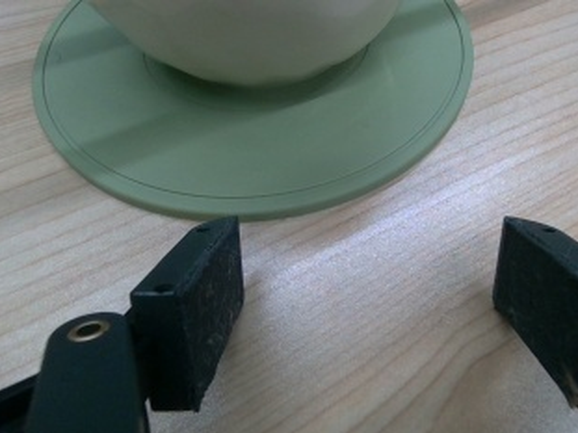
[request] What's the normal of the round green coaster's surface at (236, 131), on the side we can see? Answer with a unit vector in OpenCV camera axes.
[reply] [-0.09, -0.50, -0.86]
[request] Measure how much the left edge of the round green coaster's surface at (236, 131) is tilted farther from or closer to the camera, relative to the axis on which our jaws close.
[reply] 0°
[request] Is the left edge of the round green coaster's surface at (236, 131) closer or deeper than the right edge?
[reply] deeper
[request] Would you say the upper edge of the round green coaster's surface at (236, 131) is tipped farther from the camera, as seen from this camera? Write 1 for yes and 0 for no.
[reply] 1
